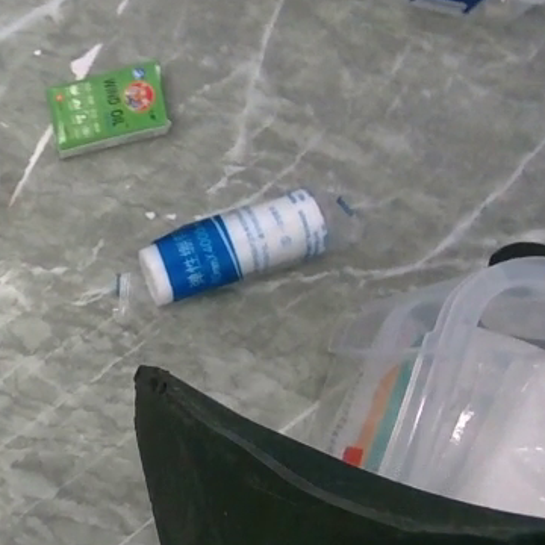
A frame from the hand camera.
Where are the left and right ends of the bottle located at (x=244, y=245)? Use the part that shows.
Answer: (x=144, y=279) and (x=355, y=207)
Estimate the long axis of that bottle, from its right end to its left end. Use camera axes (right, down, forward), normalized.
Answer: [-0.90, 0.32, -0.30]
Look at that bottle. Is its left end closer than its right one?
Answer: yes
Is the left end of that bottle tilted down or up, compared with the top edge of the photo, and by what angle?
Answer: down by 19°
